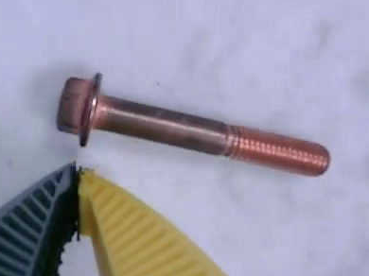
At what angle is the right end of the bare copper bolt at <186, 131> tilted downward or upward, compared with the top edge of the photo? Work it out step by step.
Ends: right <330, 163>; left <58, 103>
Result: downward by 12°
